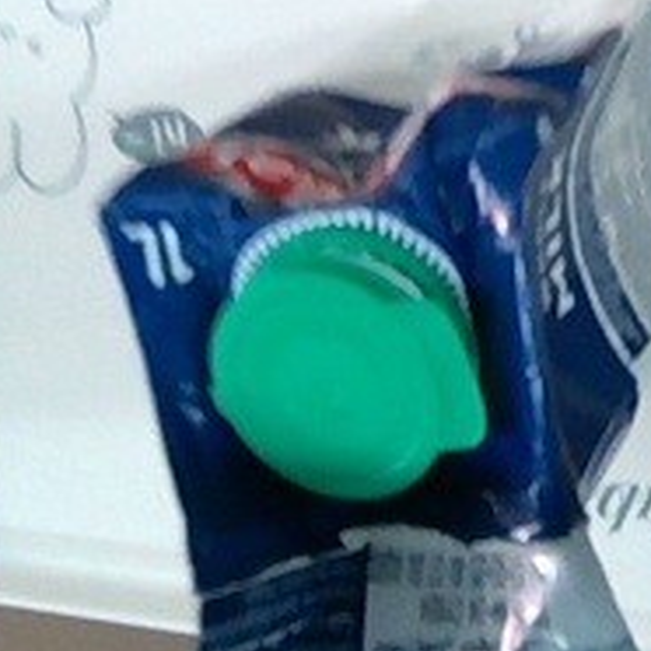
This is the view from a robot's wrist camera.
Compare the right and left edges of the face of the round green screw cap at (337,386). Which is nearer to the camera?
the right edge
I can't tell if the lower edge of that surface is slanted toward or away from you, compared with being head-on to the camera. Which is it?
away from me
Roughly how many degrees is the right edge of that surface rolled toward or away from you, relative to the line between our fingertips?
13 degrees toward me
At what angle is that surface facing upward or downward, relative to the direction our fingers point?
6 degrees downward
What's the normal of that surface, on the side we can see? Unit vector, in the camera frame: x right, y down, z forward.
(-0.32, 0.45, -0.83)
